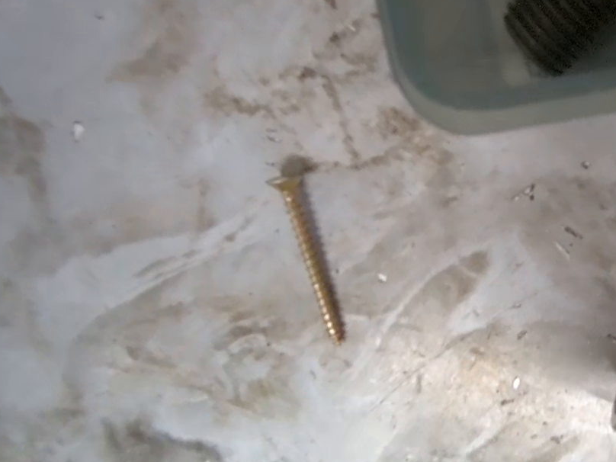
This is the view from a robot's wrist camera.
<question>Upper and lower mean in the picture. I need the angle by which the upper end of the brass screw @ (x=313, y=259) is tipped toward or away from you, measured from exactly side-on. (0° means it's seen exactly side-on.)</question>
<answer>toward by 3 deg</answer>
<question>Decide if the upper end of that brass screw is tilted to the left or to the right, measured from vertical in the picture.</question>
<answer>left</answer>
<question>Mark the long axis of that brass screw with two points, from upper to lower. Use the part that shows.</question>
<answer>(x=286, y=173) and (x=340, y=342)</answer>
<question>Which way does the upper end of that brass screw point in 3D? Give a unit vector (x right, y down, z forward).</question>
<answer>(-0.27, -0.96, 0.00)</answer>
